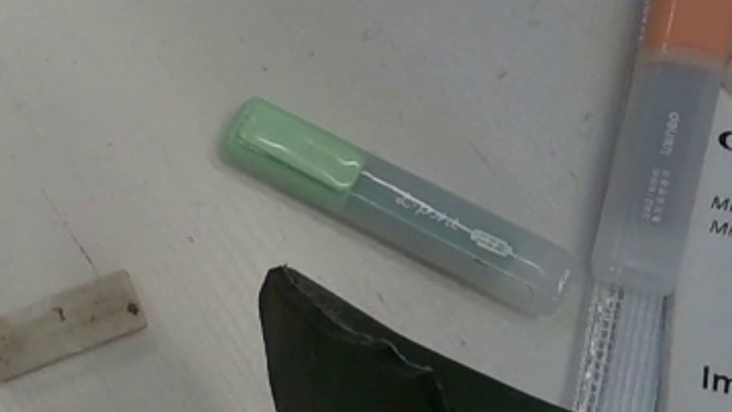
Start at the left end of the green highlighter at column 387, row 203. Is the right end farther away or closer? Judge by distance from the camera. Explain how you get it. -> Ends: right column 566, row 293; left column 230, row 124
Axis, left to right (right, down, forward): (0.87, 0.46, 0.15)
Result: Farther away.
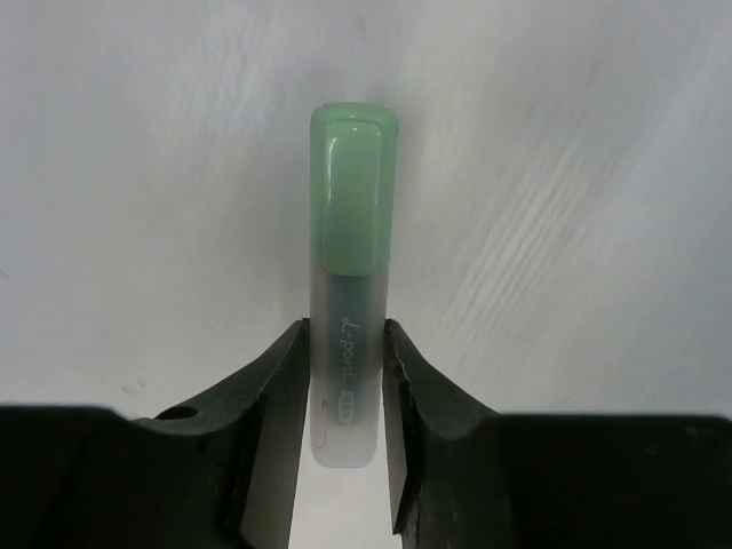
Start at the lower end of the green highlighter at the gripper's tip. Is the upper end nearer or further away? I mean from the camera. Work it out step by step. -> Ends: upper column 351, row 103; lower column 343, row 466
Axis, lower to upper (right, down, forward): (0.04, -0.94, -0.33)
Result: Nearer.
